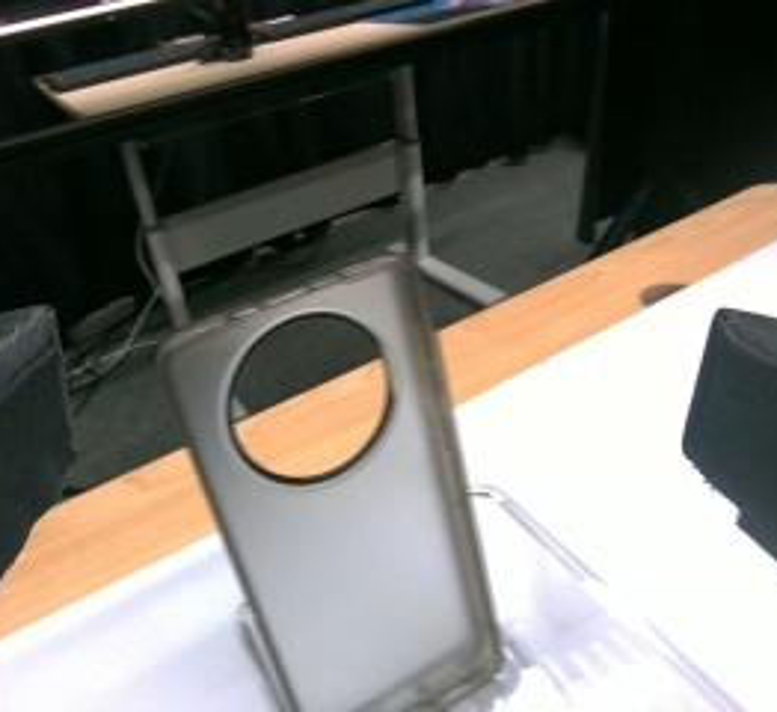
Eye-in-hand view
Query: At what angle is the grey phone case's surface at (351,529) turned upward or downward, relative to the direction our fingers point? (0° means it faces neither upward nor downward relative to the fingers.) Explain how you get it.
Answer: Normal (right, down, forward): [0.50, 0.23, -0.84]
Fingers: [-0.08, -0.32, 0.95]
Result: 4 deg upward.
